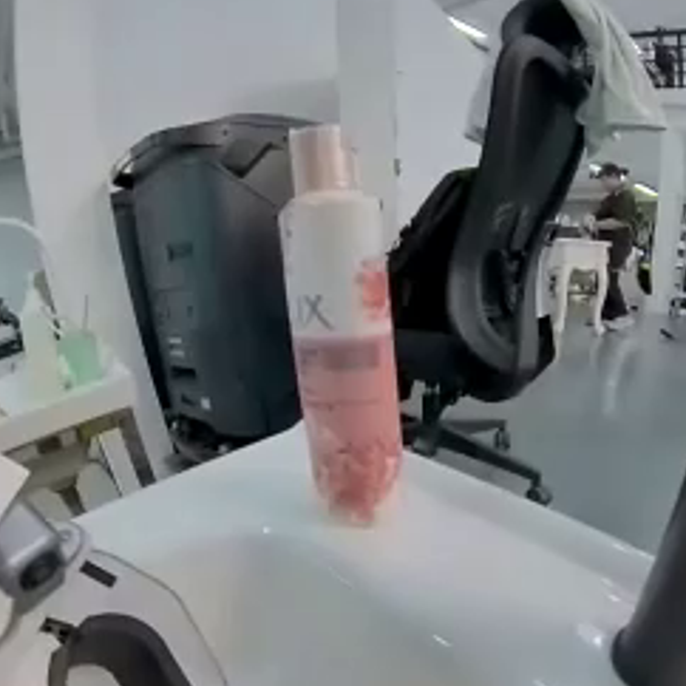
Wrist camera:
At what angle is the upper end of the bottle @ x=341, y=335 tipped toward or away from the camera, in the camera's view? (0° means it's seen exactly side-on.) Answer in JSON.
{"direction": "toward", "degrees": 7}

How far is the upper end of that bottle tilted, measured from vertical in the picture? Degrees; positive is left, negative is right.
8

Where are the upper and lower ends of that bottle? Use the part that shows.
x=313, y=126 and x=371, y=522

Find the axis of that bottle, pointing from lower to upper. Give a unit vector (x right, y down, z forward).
x=-0.14, y=-0.98, z=-0.12

